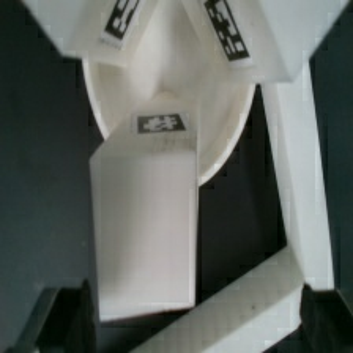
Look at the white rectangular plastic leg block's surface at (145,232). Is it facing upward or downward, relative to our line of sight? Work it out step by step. Normal (right, down, forward): (0.08, 0.31, -0.95)
Result: Down
